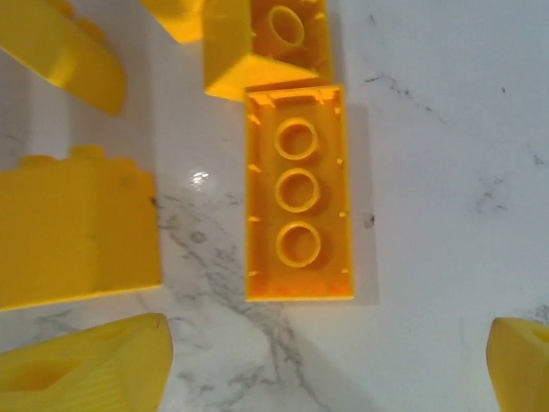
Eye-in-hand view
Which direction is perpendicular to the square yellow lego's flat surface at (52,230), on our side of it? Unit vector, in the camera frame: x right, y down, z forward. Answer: [-0.25, -0.14, -0.96]
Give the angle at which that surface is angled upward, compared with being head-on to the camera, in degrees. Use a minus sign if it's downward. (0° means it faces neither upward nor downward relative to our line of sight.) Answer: 8
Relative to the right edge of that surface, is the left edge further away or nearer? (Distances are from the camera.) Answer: Further away
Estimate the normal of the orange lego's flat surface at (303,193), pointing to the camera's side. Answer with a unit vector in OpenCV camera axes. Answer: [-0.33, -0.15, -0.93]
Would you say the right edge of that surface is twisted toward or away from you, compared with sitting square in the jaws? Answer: Toward
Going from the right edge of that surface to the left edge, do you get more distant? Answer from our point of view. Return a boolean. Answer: True
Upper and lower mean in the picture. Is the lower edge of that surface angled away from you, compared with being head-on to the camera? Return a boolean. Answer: False
